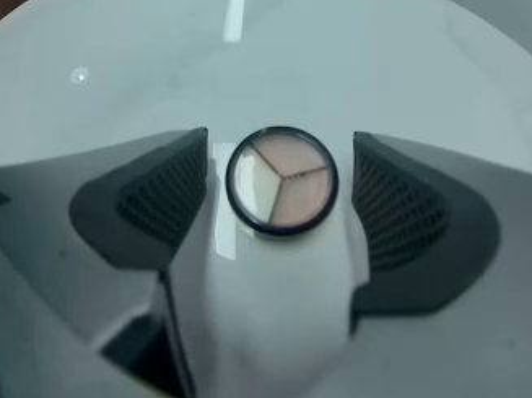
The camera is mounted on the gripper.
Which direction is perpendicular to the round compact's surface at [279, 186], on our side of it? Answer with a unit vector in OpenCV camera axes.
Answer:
x=-0.01, y=-0.01, z=-1.00
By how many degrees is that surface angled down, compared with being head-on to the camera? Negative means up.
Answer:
-3
